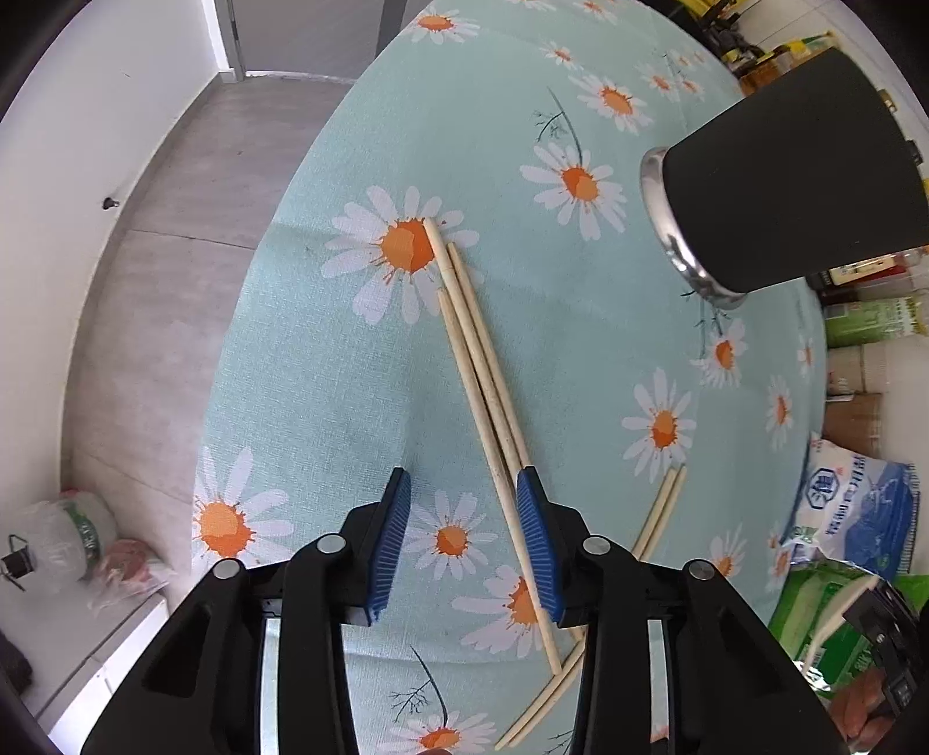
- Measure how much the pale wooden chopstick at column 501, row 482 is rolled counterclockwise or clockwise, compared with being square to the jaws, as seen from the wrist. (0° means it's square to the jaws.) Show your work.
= Ends: upper column 442, row 288; lower column 558, row 673
Axis, lower to upper (right, down, forward): (-0.29, -0.96, -0.01)
Fingers: (0.00, -0.23, 0.97)
Result: 18° CCW.
